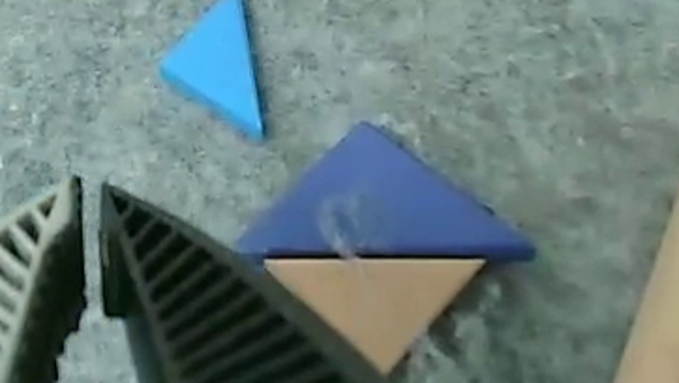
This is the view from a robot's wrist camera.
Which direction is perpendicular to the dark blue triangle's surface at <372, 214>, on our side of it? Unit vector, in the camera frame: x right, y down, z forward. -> [-0.03, -0.38, -0.92]
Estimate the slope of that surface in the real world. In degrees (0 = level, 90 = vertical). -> 3°
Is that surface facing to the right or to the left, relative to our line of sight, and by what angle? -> 0°
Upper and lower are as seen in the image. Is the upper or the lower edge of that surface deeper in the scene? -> upper
